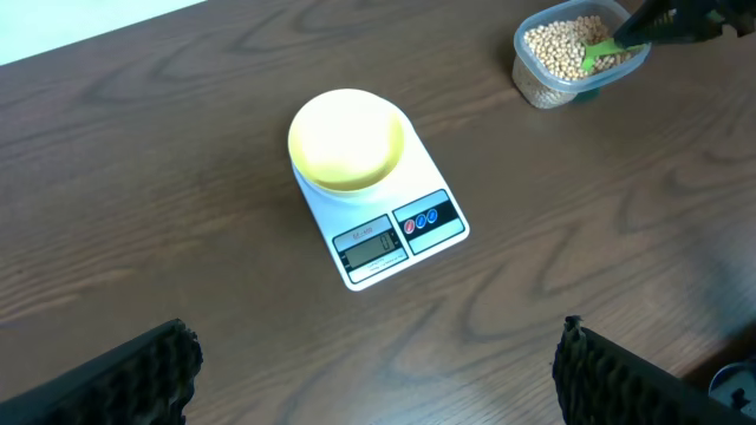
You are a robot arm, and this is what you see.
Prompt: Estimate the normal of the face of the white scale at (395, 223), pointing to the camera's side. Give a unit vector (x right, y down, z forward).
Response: [0.09, -0.27, -0.96]

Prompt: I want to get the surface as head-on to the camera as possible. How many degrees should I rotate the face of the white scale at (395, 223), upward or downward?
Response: turn it 14 deg down

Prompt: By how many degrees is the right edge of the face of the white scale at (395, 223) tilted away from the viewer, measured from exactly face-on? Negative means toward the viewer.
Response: 8

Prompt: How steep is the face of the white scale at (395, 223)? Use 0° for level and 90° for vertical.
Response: 6 deg

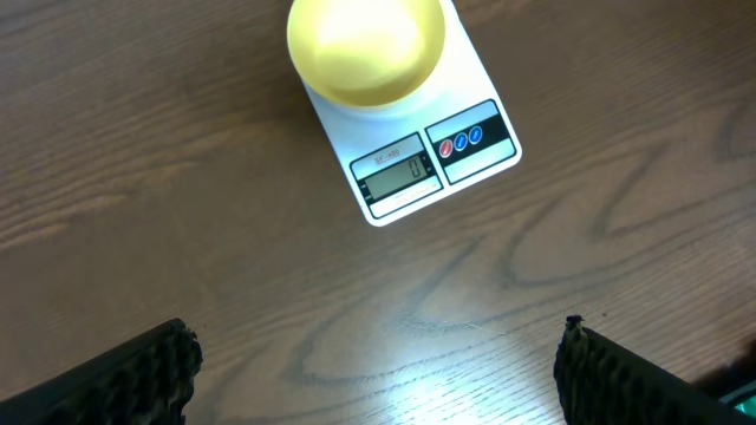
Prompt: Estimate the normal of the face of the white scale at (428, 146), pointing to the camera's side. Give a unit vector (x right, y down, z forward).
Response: [0.02, 0.01, -1.00]

